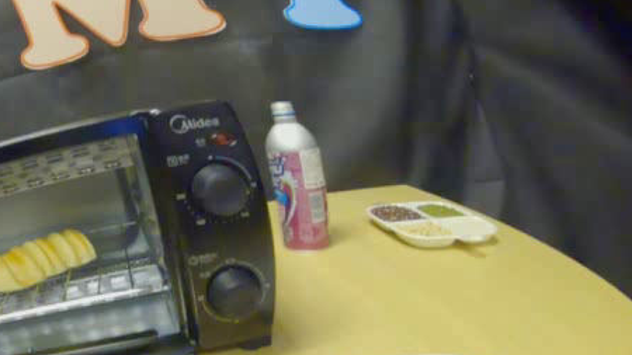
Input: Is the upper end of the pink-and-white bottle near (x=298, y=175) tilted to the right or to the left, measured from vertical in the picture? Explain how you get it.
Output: Ends: upper (x=279, y=101); lower (x=311, y=250)
Result: left
